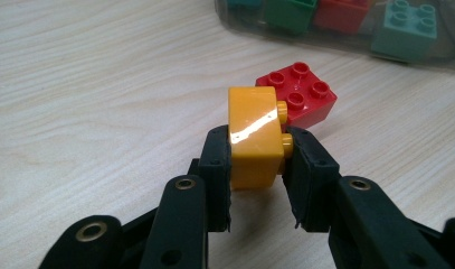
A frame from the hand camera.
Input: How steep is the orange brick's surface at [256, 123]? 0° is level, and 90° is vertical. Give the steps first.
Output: Normal (right, down, forward): x=-0.10, y=-0.48, z=-0.87
Up: x=0.01, y=-0.54, z=-0.84
Result: 7 deg
